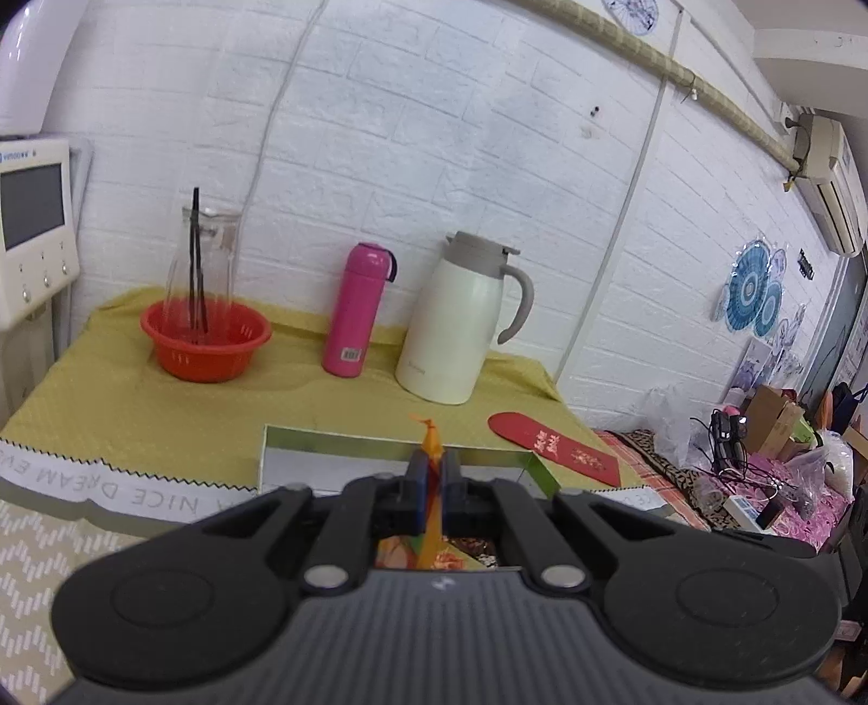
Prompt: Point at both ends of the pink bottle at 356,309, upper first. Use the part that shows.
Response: 377,244 and 337,375

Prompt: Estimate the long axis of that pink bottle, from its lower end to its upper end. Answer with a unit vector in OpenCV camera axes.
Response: (0.32, -0.92, -0.24)

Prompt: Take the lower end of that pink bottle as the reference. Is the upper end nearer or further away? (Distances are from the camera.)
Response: Nearer

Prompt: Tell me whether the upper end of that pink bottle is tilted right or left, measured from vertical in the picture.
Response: Right

